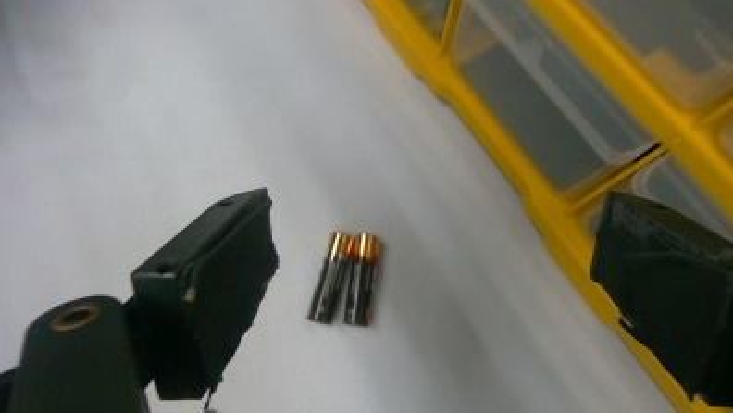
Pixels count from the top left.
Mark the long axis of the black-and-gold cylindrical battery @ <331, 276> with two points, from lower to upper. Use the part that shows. <319, 322> and <343, 232>
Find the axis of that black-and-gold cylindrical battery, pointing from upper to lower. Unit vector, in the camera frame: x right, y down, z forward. [-0.24, 0.93, -0.27]
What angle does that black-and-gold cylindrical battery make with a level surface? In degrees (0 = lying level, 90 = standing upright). 2°
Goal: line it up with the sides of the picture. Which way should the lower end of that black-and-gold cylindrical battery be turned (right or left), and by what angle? turn it 15° right
